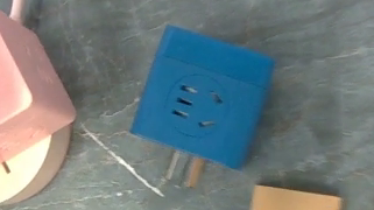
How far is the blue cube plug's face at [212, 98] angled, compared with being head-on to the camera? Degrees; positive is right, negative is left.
-5
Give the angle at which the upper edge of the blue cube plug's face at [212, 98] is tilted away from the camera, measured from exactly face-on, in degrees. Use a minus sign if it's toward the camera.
9
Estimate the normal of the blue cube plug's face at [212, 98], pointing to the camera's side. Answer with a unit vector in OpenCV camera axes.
(-0.14, -0.14, -0.98)
